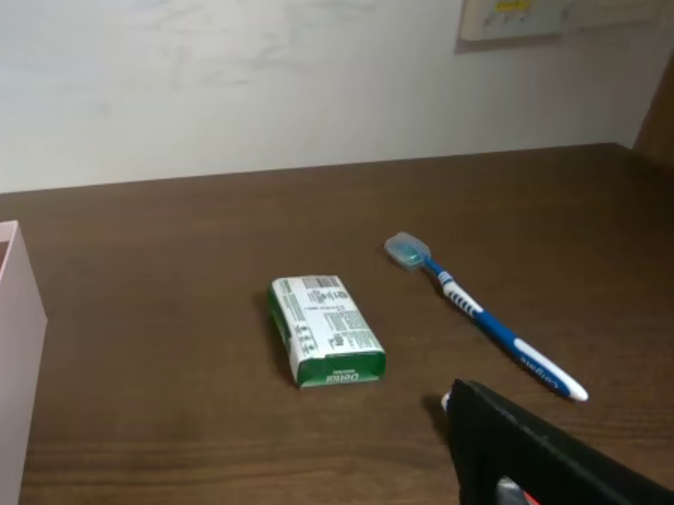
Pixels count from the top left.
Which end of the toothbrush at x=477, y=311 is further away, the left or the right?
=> left
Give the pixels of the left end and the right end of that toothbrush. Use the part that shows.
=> x=393, y=235 and x=581, y=403
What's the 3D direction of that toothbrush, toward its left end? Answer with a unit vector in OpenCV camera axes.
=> [-0.42, -0.50, 0.76]
